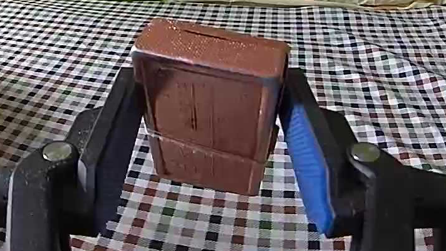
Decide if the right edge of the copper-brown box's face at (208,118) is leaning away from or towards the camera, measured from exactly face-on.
Towards the camera
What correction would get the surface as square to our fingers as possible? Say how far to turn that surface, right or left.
Turn it right by 13 degrees
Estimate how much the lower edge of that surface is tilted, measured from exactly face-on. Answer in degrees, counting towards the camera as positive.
-46
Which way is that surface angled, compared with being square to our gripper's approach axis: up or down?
Down
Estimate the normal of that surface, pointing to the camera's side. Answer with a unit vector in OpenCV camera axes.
x=-0.19, y=0.71, z=-0.68
